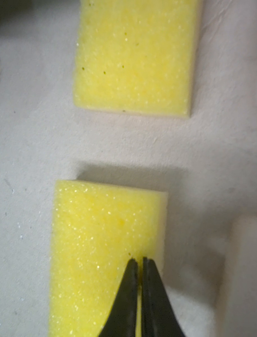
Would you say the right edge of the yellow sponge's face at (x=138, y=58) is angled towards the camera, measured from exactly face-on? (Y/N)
Y
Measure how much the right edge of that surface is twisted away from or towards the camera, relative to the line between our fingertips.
17 degrees towards the camera
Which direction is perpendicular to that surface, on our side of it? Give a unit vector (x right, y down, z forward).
(-0.36, 0.07, -0.93)
